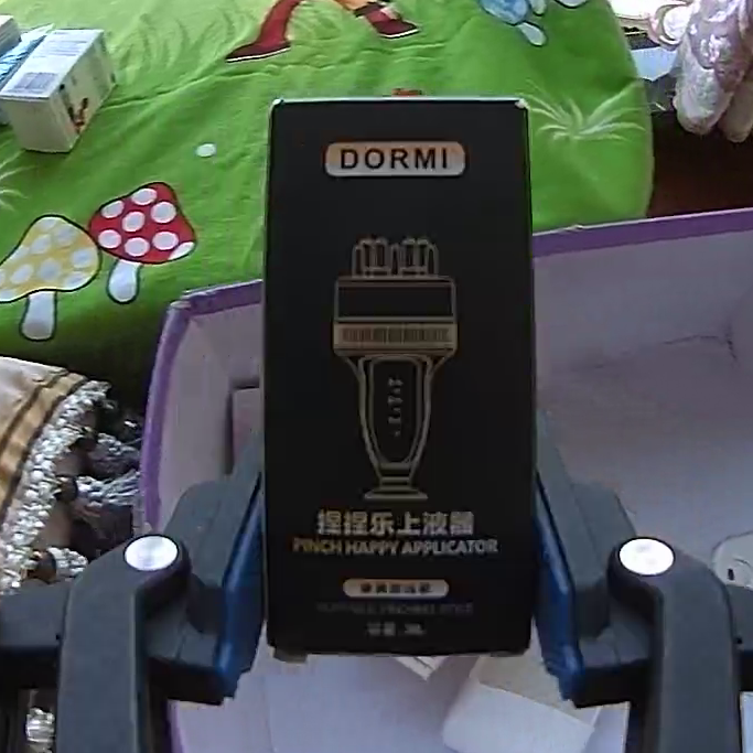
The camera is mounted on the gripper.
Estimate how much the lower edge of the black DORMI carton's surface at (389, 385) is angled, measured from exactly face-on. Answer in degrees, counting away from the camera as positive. 3
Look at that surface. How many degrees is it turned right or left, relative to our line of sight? 3° left
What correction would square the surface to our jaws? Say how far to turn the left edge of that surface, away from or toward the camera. turn it 2° toward the camera
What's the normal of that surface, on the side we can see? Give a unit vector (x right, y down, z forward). [-0.07, 0.05, -1.00]
